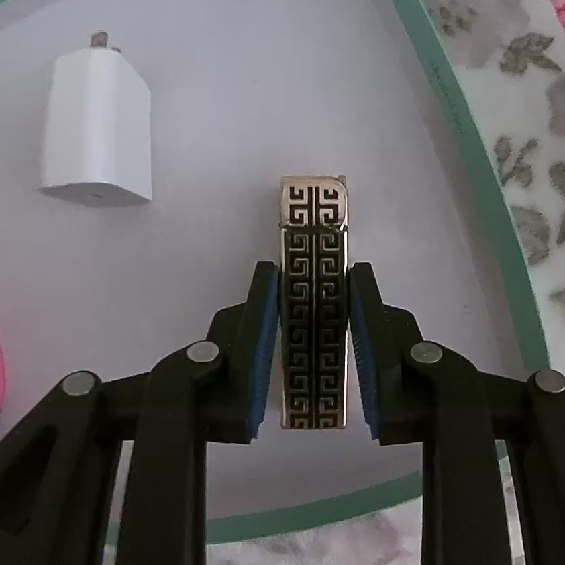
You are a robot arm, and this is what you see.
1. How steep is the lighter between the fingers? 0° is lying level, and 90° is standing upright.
3°
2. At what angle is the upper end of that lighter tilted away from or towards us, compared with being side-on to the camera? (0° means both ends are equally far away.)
10° towards
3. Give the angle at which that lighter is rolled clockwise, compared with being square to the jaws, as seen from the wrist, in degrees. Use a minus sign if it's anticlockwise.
1
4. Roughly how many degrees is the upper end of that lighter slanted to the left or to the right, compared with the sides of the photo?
1° right
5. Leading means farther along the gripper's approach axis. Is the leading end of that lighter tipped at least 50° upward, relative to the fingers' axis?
Yes
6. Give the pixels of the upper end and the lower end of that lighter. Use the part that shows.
(314, 176) and (311, 430)
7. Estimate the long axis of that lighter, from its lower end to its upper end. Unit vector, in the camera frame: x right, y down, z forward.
x=0.01, y=-0.99, z=-0.11
